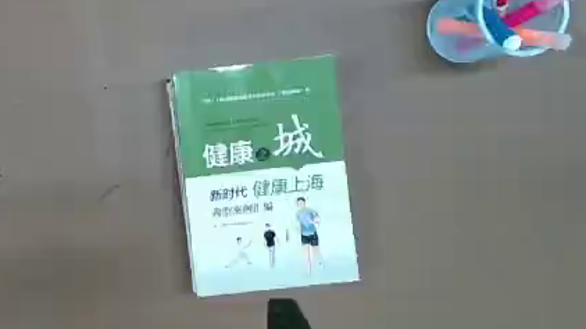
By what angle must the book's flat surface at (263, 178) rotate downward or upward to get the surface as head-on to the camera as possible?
turn it 6 degrees up

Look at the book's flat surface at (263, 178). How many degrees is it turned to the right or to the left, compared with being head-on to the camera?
13 degrees right

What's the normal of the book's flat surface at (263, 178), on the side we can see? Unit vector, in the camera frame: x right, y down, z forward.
x=0.27, y=0.08, z=-0.96

